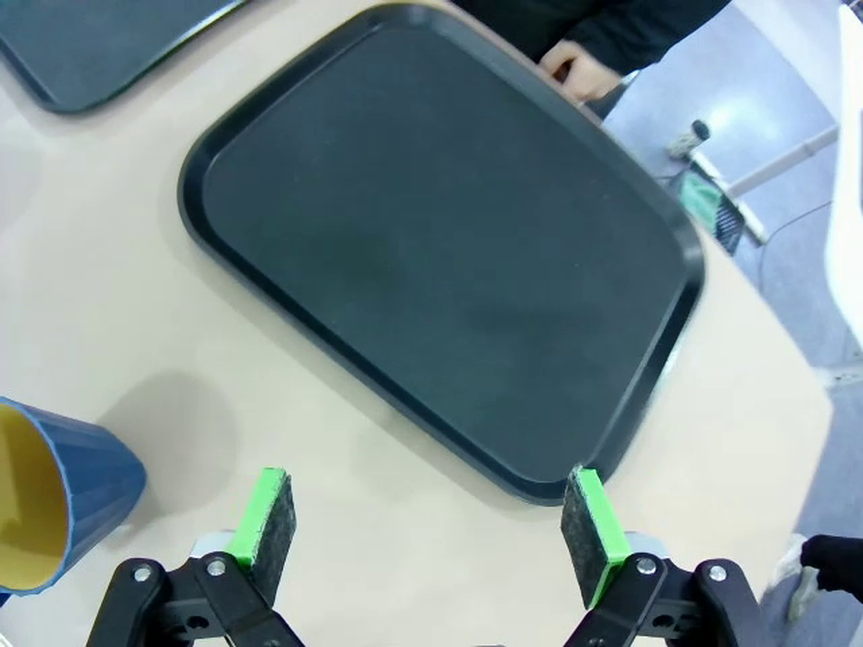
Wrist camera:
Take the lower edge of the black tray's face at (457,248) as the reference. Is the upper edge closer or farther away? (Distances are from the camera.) Farther away.
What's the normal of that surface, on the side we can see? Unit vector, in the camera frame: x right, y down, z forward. x=0.24, y=-0.18, z=-0.95
